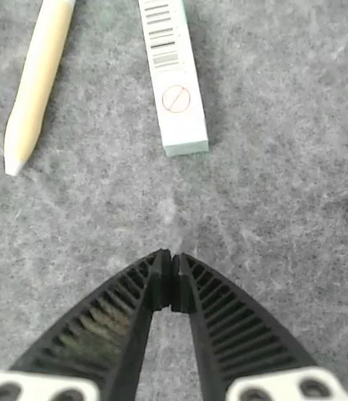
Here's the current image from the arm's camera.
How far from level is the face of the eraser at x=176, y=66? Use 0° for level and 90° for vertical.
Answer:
2°
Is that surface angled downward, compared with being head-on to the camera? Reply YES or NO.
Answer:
NO
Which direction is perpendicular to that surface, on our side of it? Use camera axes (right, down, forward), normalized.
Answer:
x=-0.13, y=-0.13, z=-0.98
